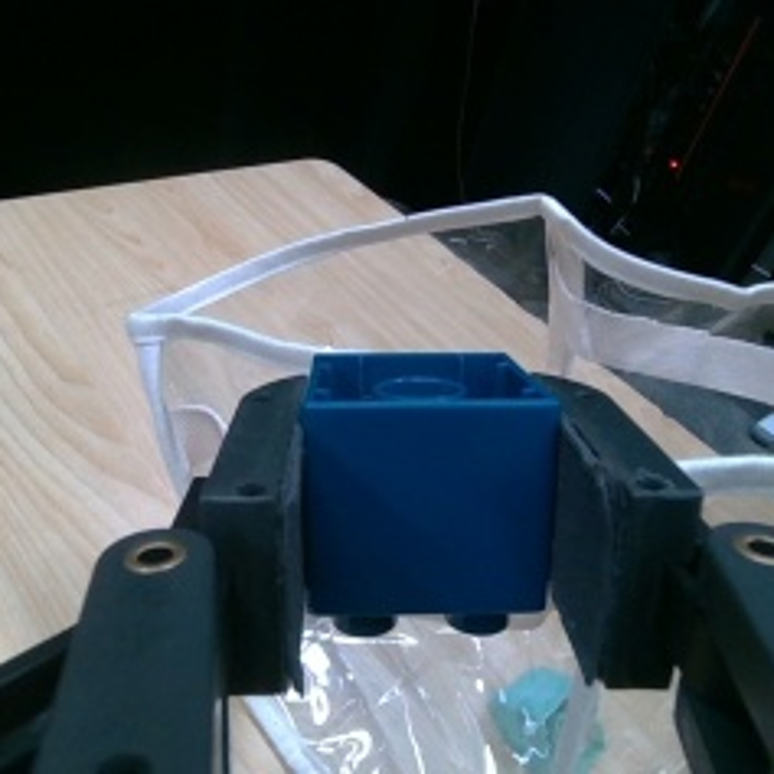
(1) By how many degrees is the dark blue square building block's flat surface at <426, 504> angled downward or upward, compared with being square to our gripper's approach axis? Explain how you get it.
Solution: Normal (right, down, forward): x=0.04, y=0.21, z=-0.98
Fingers: x=-0.04, y=-0.31, z=0.95
Result: 6 degrees up
